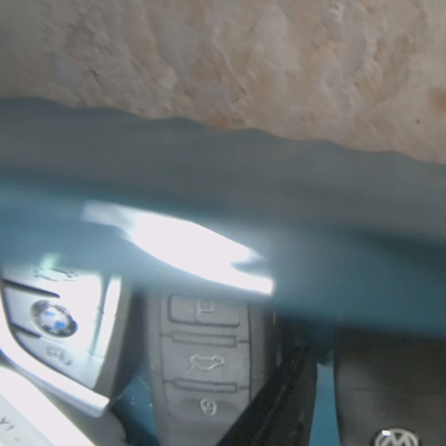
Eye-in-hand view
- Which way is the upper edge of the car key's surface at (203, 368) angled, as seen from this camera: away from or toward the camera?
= toward
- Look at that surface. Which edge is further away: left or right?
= left
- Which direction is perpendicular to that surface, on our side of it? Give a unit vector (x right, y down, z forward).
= (-0.39, 0.34, -0.86)
